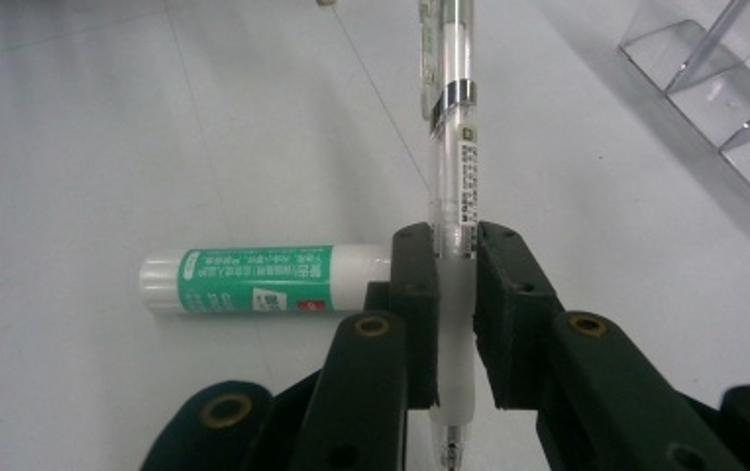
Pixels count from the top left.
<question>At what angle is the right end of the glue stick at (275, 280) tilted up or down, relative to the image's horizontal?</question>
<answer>up by 2°</answer>
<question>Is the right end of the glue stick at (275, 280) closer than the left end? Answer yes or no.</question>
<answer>yes</answer>
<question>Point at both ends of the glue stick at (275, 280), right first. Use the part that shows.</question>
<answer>(391, 277) and (140, 284)</answer>
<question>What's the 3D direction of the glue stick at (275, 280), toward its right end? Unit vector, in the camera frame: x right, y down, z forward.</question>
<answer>(1.00, -0.03, -0.07)</answer>
